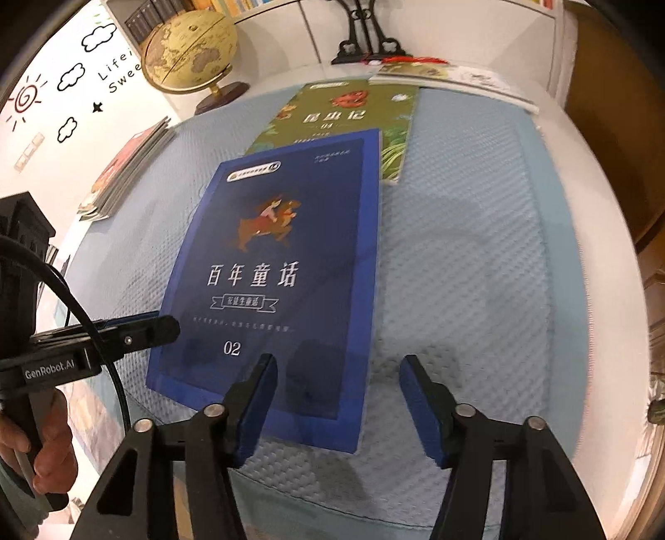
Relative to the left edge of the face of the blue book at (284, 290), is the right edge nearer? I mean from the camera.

yes

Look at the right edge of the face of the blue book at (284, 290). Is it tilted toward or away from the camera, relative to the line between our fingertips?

toward the camera

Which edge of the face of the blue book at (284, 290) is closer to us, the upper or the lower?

the lower edge

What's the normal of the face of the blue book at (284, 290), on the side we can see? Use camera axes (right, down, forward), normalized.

x=-0.25, y=-0.44, z=-0.87

